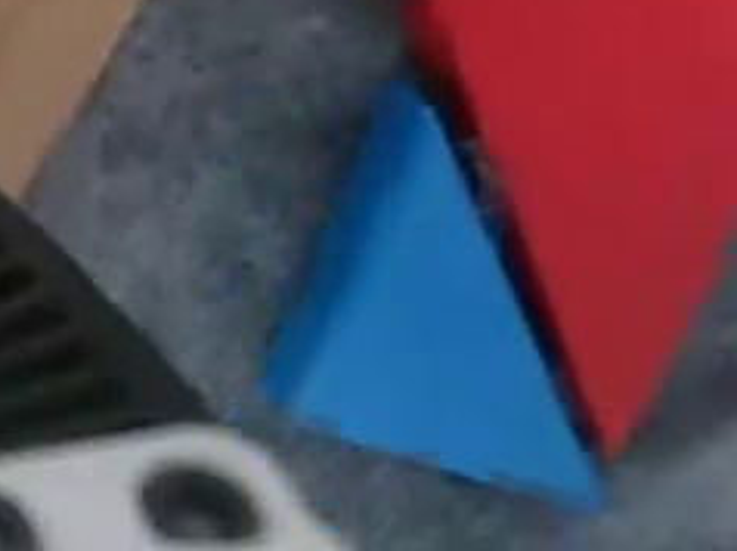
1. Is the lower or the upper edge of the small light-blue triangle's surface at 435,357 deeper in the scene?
the lower edge
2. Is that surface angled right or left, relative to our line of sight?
right
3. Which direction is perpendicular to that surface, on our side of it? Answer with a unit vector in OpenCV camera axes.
[0.37, 0.43, -0.82]
